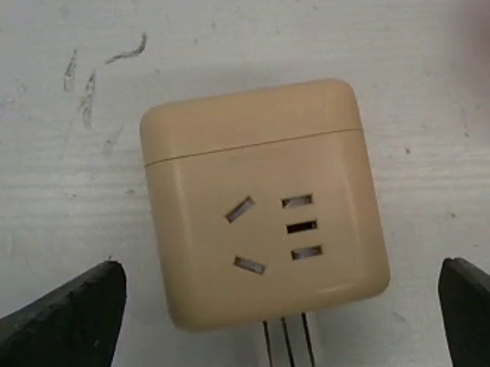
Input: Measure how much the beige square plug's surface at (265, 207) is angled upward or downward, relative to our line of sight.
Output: 1° up
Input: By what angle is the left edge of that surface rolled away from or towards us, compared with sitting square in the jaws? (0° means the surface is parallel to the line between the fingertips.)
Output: 3° towards
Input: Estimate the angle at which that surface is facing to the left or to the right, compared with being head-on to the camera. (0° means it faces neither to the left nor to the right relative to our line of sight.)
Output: 1° left
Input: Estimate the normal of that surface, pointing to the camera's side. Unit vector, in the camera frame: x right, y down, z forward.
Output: x=-0.06, y=-0.06, z=-1.00
